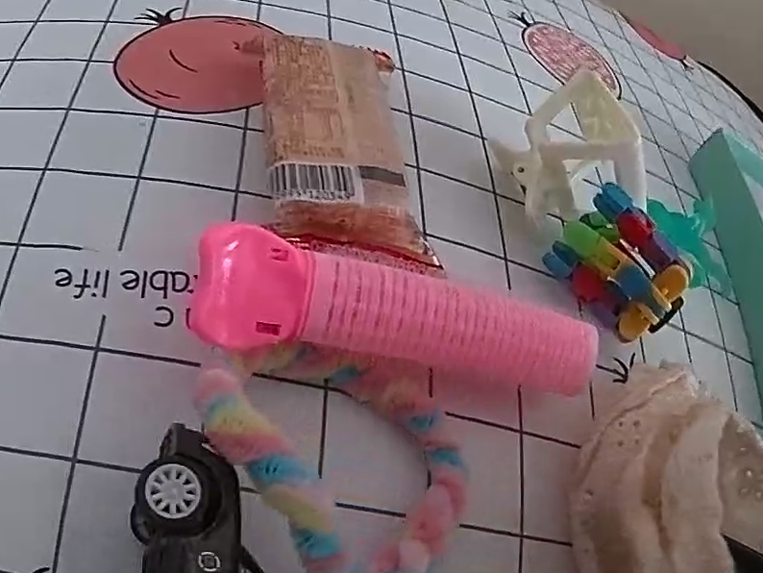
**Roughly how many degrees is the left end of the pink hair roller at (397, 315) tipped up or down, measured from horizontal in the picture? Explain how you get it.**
Ends: left (194, 280); right (594, 366)
Result: Up by 12 deg.

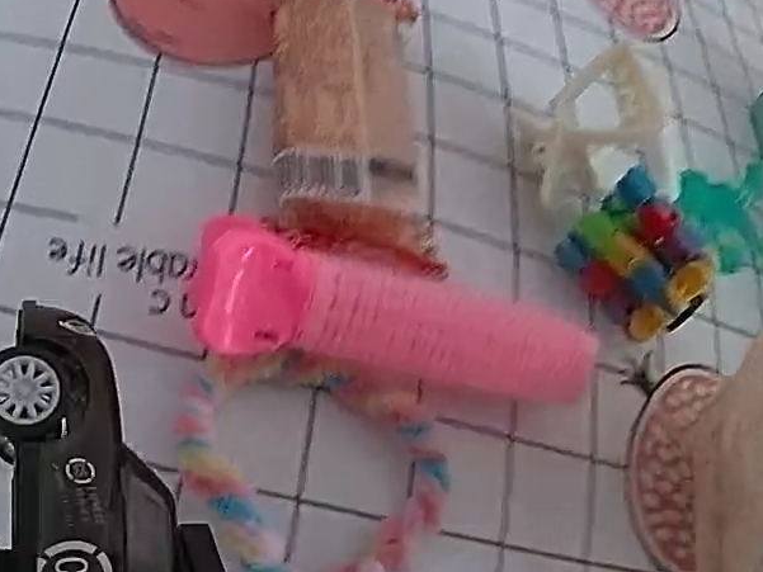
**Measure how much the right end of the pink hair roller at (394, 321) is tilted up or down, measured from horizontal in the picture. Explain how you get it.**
Ends: right (592, 371); left (192, 276)
Result: Down by 13 deg.

